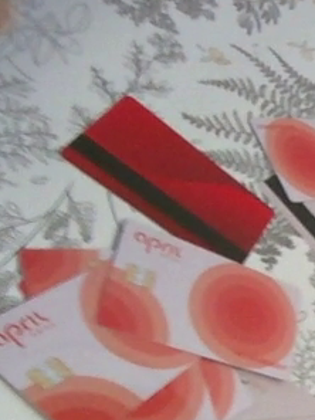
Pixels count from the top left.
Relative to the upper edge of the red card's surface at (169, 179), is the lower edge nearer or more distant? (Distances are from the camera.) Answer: Nearer.
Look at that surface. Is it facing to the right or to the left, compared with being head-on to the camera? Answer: Right.
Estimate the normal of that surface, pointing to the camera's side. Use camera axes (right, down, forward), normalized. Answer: (0.41, -0.47, -0.78)
